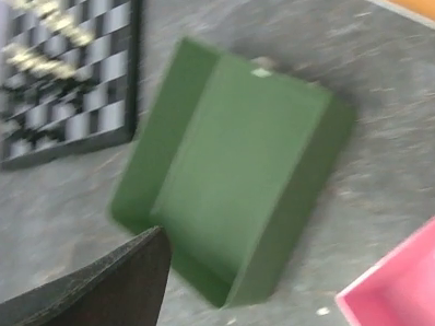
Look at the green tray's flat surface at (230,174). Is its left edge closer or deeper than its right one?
Deeper.
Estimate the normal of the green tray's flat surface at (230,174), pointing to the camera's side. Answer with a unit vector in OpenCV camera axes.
(-0.65, -0.18, -0.74)
